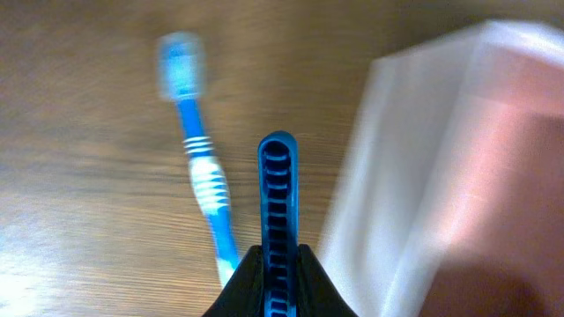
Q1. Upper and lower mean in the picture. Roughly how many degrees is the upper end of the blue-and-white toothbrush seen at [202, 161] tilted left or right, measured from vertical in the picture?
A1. Left by 15°

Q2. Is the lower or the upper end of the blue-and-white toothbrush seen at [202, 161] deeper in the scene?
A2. Lower

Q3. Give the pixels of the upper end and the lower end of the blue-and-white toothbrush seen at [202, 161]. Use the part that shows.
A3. [168, 33] and [235, 281]

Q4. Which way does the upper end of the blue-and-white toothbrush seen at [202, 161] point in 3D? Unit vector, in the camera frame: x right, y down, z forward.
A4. (-0.21, -0.96, -0.18)

